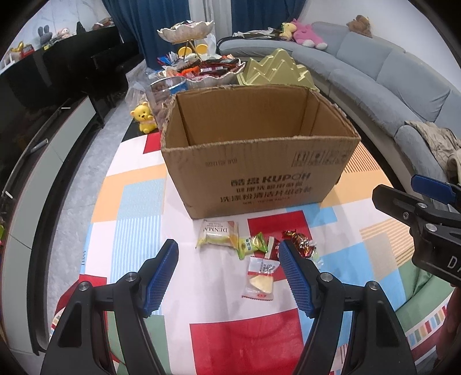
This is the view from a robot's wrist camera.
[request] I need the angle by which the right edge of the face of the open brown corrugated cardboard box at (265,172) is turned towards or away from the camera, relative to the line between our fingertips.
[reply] away from the camera by 6°
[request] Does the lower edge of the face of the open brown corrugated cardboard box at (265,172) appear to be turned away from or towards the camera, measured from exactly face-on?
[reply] away from the camera
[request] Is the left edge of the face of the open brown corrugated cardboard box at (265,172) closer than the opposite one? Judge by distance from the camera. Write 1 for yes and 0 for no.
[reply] 1
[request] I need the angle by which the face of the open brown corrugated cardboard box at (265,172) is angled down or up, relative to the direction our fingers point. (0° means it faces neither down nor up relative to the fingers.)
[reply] down by 42°
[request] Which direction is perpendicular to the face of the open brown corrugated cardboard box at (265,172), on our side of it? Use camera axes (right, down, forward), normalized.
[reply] (0.11, 0.81, -0.57)
